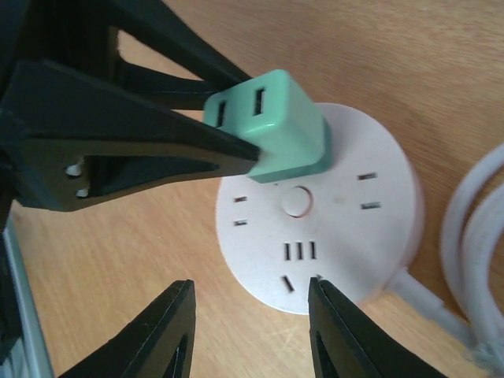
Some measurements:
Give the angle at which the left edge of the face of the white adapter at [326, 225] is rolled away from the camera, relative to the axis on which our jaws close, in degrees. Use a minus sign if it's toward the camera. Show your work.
Normal (right, down, forward): (-0.54, -0.25, -0.80)
Line between the fingertips: (1.00, 0.00, 0.00)
Result: 32
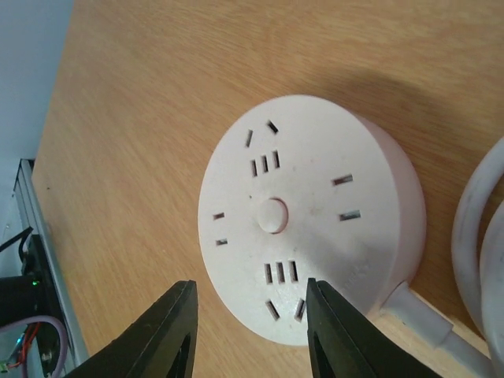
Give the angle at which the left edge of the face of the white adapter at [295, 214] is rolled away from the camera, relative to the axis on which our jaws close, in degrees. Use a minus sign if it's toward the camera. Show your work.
Normal (right, down, forward): (-0.68, -0.09, -0.73)
Line between the fingertips: (1.00, 0.00, 0.00)
Result: 42
